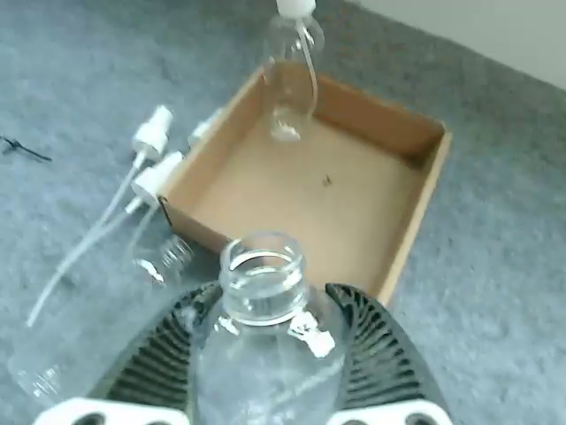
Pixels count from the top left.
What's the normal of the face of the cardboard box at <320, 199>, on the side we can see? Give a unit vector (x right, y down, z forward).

(0.04, -0.48, -0.88)

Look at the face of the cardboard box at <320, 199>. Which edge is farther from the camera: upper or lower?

upper

